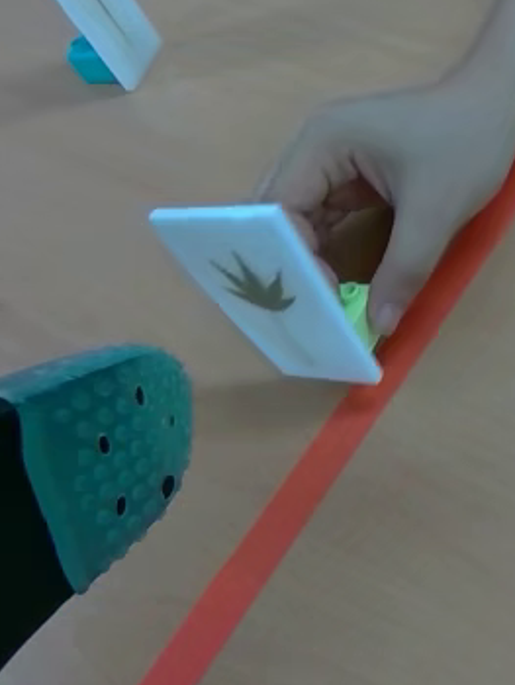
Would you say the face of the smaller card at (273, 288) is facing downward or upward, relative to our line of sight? downward
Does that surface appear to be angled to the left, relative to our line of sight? yep
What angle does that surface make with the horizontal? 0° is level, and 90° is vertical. 84 degrees
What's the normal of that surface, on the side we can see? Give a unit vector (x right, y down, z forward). (-0.34, 0.79, -0.50)
